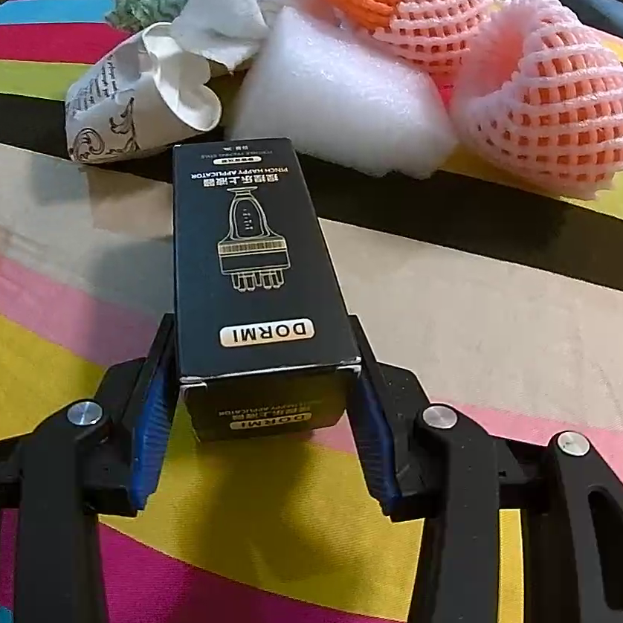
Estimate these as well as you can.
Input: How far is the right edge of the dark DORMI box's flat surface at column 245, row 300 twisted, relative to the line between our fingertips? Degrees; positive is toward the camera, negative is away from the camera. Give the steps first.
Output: Normal (right, down, forward): x=0.09, y=-0.58, z=-0.81
Line between the fingertips: x=0.99, y=-0.01, z=0.12
Result: 1
